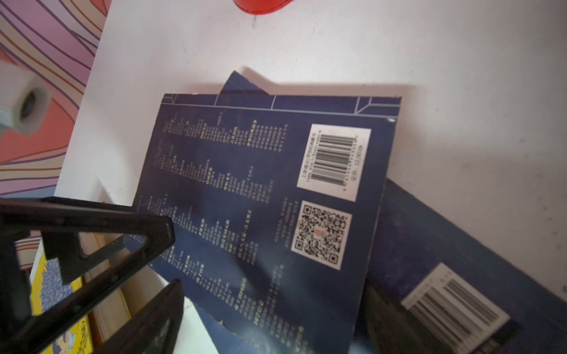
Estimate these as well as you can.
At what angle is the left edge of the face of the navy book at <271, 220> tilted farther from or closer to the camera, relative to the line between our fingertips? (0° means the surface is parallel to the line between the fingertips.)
26° farther
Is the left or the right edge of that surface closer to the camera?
Right
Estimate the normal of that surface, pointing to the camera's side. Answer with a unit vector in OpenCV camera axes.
x=-0.41, y=-0.14, z=-0.90
